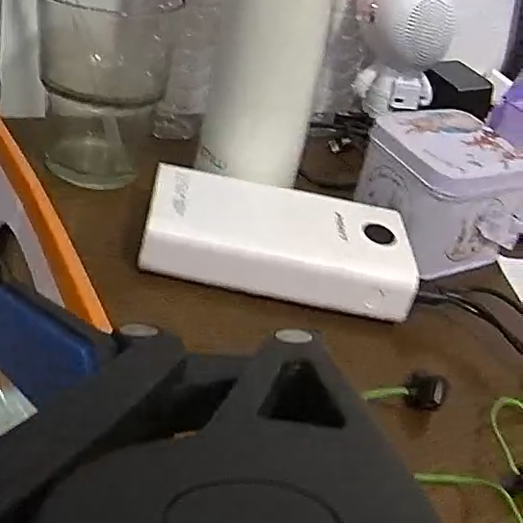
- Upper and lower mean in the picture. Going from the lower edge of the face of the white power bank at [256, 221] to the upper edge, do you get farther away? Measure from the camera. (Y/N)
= Y
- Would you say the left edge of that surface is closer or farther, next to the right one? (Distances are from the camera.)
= closer
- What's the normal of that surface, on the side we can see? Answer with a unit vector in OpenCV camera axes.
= x=0.28, y=-0.76, z=-0.59
